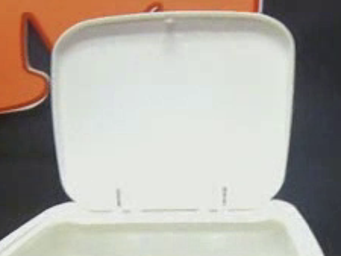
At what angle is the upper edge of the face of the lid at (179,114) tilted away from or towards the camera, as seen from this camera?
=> towards the camera by 4 degrees
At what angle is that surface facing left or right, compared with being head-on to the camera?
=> left by 4 degrees
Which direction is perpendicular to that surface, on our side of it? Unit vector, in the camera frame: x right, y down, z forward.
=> x=-0.08, y=0.10, z=-0.99
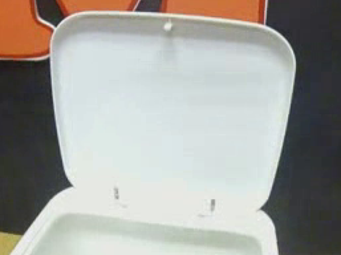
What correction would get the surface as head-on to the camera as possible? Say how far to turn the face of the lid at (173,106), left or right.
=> turn it right by 10 degrees
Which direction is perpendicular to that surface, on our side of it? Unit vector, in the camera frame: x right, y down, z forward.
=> x=-0.15, y=0.50, z=-0.85
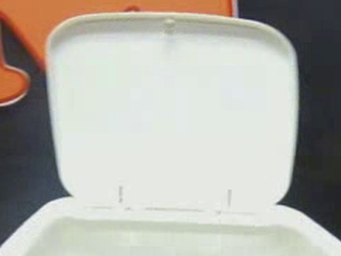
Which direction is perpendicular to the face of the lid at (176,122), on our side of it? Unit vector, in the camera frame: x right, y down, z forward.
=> x=0.08, y=0.07, z=-0.99
